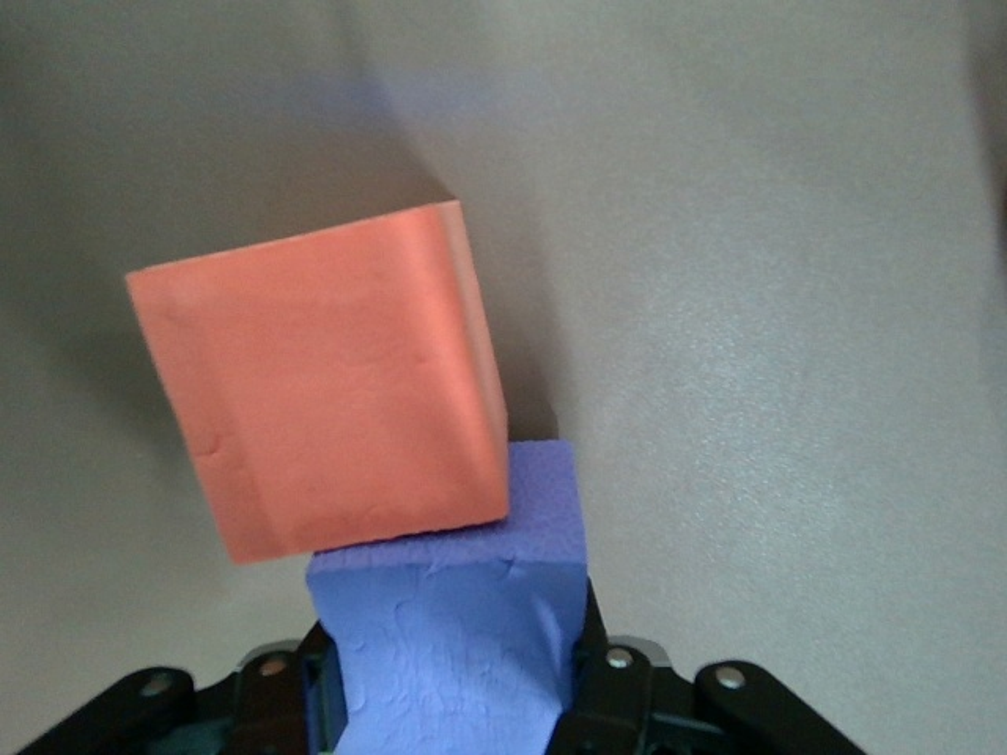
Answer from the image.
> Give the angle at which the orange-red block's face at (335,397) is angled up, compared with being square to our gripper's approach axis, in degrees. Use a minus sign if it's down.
-8
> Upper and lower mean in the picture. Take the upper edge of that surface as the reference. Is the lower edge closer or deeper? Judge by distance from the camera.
deeper
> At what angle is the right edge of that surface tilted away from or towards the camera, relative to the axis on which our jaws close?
0°
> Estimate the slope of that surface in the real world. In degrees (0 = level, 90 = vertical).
2°
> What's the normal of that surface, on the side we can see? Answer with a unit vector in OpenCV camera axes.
(0.00, 0.24, -0.97)
